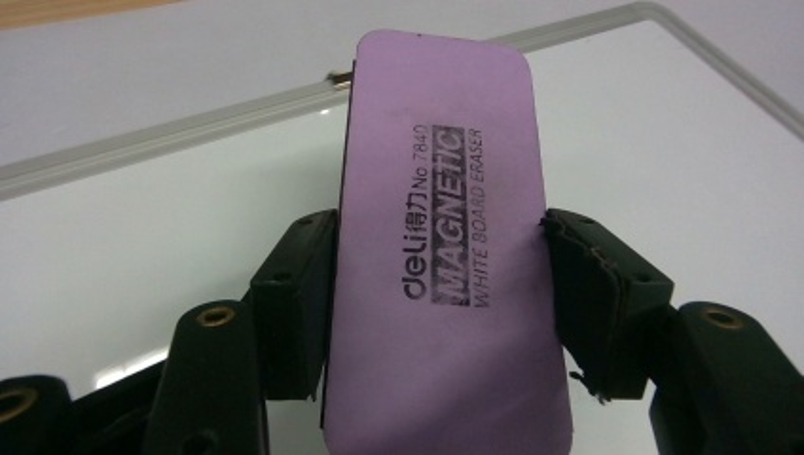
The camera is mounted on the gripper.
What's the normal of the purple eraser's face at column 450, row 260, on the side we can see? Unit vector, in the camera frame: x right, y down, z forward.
x=0.12, y=-0.37, z=-0.92

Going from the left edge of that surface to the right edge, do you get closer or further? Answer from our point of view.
further

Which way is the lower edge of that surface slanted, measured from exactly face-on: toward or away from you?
toward

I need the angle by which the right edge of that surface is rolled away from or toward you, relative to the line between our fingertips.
away by 7 degrees

